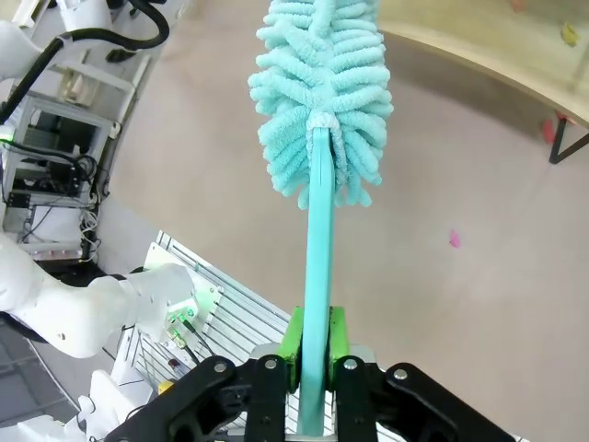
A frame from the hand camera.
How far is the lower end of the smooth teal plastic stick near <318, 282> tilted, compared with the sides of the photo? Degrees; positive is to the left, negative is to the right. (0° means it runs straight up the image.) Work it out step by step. Ends: lower <308, 436>; upper <324, 128>
Result: 3
